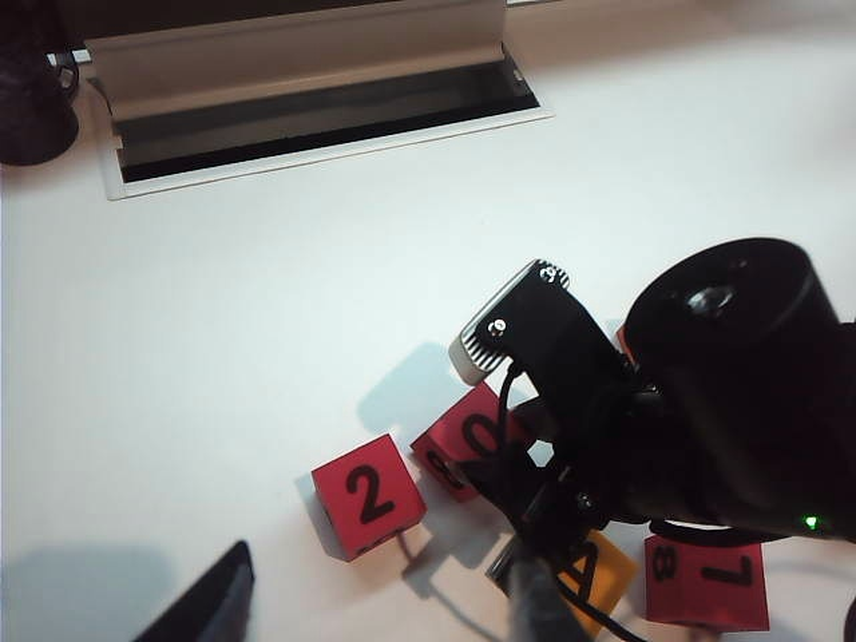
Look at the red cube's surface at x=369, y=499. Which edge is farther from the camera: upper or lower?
Upper.

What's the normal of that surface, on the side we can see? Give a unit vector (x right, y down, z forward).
[0.12, -0.46, -0.88]

